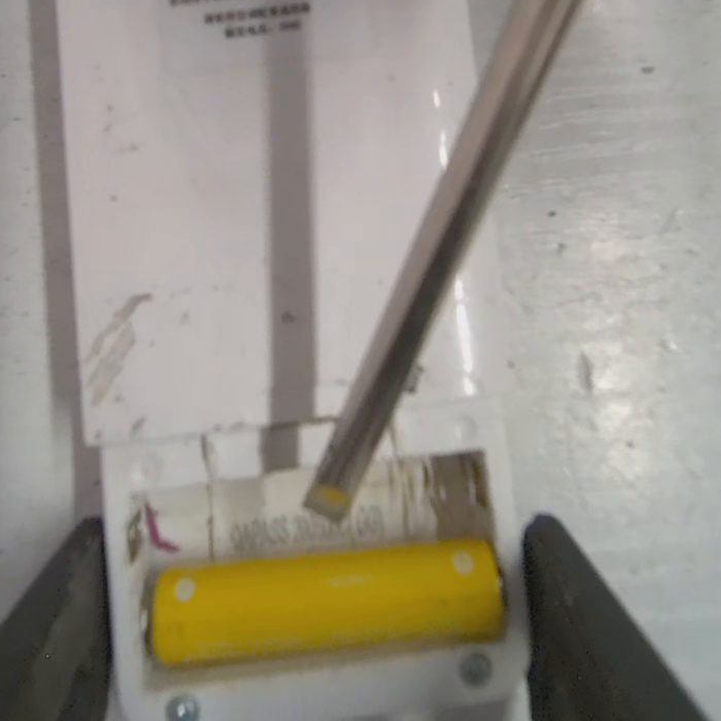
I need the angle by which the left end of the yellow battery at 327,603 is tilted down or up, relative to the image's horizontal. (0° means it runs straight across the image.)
down by 6 degrees
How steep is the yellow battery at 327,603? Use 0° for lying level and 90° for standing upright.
1 degree
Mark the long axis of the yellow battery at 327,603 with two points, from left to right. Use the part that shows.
150,622 and 503,584
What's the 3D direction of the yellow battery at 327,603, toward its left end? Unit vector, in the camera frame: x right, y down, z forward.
x=-0.99, y=0.10, z=-0.12
